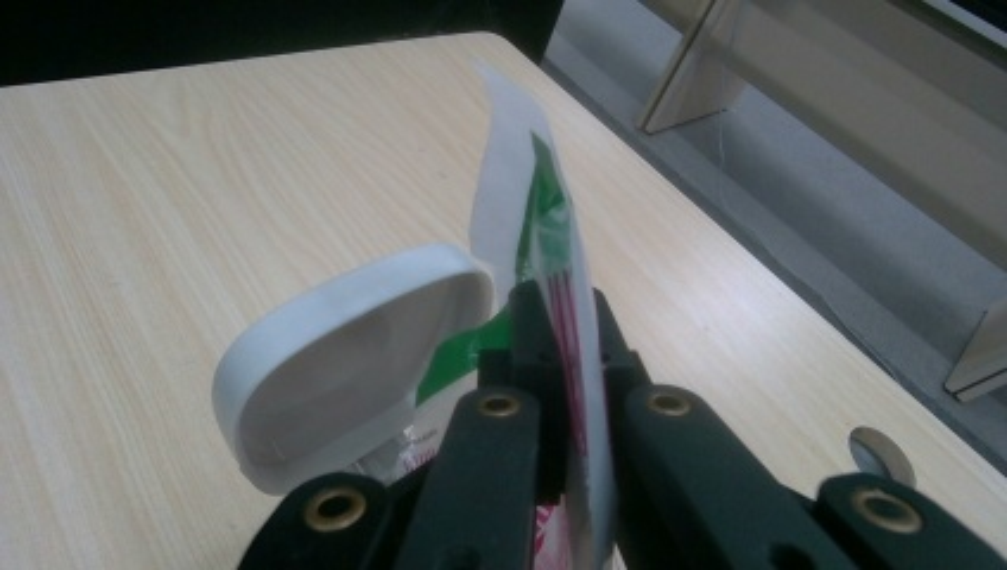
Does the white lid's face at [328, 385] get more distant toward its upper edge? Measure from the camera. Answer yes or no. no
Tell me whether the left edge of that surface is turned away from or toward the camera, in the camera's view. toward
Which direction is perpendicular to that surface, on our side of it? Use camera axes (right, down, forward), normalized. (0.68, 0.67, -0.30)
